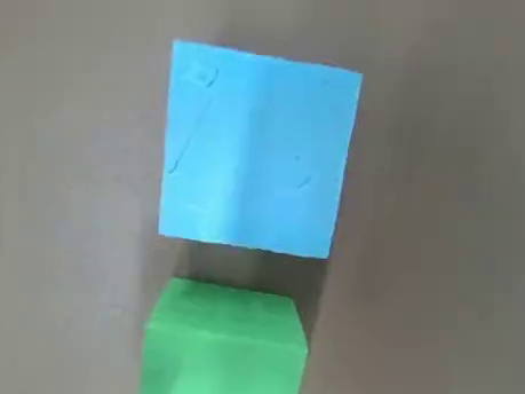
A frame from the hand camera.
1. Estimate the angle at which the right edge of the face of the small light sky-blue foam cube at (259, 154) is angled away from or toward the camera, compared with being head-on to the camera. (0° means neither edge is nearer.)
away from the camera by 3°
